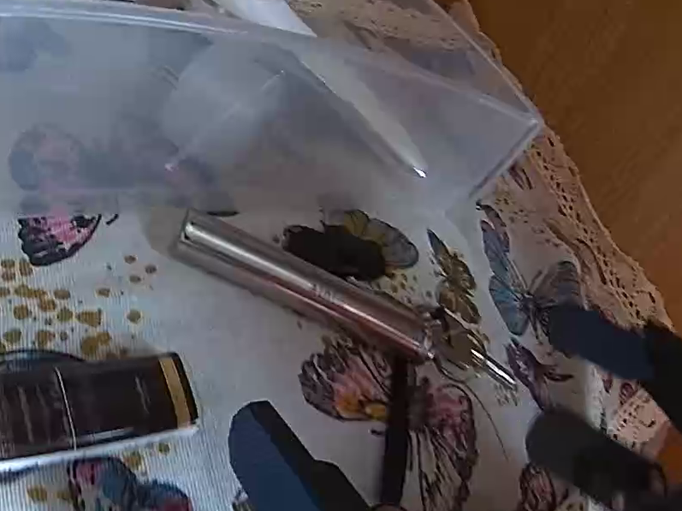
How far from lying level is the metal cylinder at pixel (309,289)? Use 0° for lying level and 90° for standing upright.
3°
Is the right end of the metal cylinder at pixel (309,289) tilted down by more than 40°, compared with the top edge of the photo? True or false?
False
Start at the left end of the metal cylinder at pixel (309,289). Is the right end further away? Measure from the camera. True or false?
True
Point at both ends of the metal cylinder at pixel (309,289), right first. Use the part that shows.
(436,349) and (178,232)
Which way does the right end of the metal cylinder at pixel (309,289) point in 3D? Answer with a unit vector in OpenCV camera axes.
(0.84, 0.37, 0.40)
